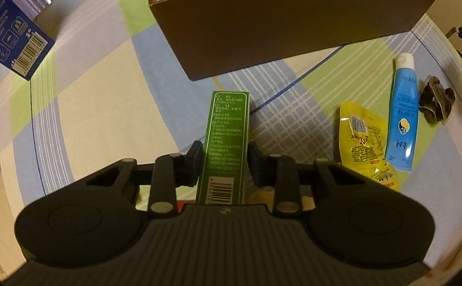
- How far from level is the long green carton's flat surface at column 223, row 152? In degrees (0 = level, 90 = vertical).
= 13 degrees
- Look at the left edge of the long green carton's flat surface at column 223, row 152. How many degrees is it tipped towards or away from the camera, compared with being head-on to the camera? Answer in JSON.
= {"direction": "away", "degrees": 2}
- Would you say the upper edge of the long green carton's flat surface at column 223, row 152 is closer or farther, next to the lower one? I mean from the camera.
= farther
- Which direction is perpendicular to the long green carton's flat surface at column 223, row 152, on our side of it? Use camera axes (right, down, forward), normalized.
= x=-0.01, y=-0.35, z=-0.94
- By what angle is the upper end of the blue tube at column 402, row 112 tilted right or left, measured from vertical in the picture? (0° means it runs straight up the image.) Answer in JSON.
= {"direction": "right", "degrees": 5}
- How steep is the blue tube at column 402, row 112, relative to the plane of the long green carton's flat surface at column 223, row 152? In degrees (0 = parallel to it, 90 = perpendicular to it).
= 23 degrees
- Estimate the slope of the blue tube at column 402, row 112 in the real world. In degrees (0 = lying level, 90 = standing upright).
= 10 degrees
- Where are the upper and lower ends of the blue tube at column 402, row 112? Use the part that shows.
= column 403, row 52 and column 393, row 170
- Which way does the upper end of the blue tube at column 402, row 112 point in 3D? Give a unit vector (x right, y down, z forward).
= x=0.24, y=-0.97, z=-0.06
